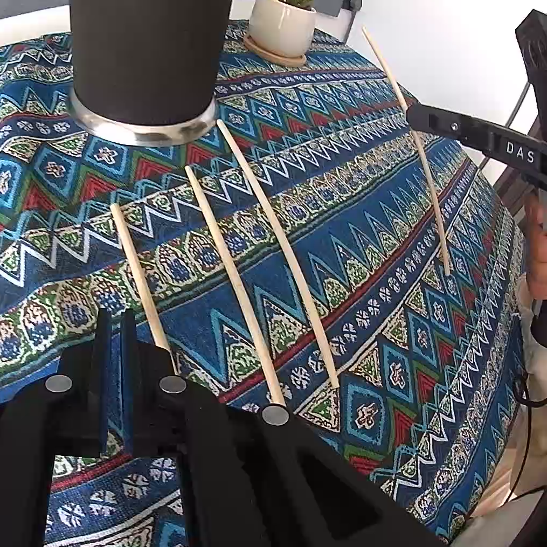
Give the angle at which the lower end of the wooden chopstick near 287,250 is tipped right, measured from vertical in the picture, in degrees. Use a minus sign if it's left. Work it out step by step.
Ends: lower 336,387; upper 218,120
Result: 24

